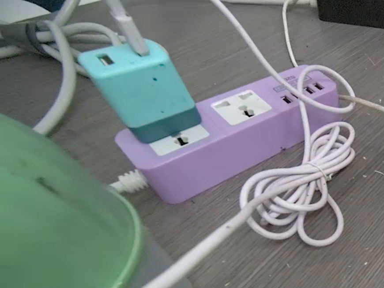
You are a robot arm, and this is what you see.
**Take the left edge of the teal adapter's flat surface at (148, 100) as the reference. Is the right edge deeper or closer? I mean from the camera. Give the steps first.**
Normal (right, down, forward): x=0.34, y=0.44, z=-0.83
Result: deeper

